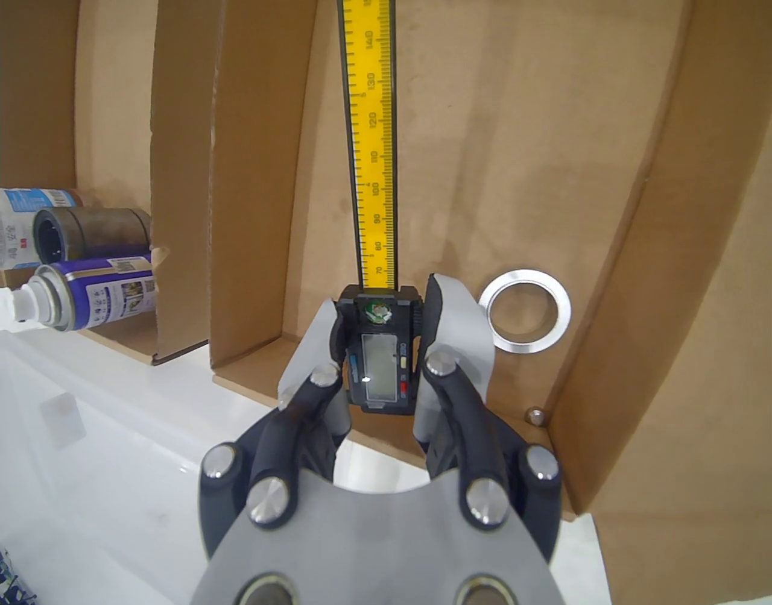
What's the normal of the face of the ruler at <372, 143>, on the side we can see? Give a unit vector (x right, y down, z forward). (-0.04, 0.45, -0.89)
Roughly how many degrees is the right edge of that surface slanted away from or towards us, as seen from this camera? towards by 5°
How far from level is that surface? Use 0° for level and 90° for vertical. 19°
